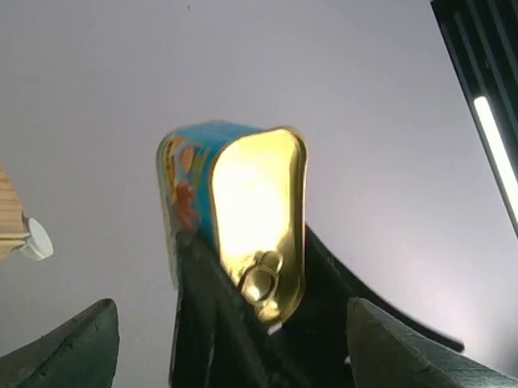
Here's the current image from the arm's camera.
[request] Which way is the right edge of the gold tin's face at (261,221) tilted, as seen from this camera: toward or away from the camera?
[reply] away
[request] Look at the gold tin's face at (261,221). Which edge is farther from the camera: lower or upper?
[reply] lower
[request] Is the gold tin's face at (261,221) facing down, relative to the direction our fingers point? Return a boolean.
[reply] false
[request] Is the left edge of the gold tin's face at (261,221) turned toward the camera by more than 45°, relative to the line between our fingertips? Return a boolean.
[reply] false
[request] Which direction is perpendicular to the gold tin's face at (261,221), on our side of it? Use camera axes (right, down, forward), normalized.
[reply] (0.61, 0.28, -0.75)
